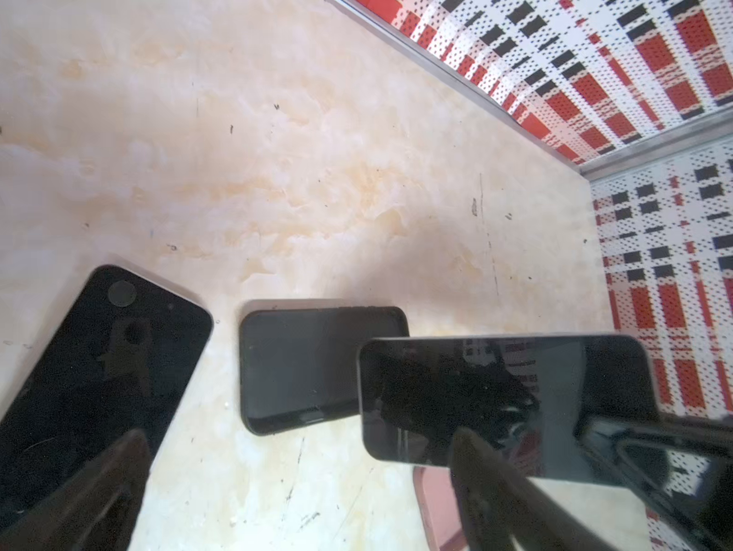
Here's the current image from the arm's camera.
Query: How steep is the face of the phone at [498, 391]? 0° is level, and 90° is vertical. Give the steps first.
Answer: Normal (right, down, forward): (-0.14, -0.11, -0.98)
Up: (0.66, -0.17, -0.73)
Result: 50°
